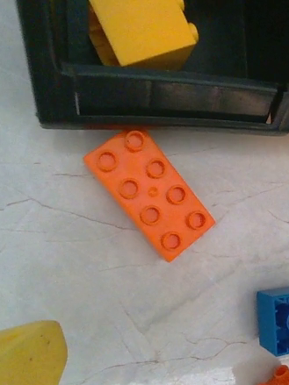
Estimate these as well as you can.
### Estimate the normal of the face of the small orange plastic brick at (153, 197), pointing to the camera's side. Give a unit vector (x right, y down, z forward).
(0.13, -0.11, -0.98)

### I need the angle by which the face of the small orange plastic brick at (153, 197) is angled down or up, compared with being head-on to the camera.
6 deg up

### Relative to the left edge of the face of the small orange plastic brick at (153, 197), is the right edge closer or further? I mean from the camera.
further

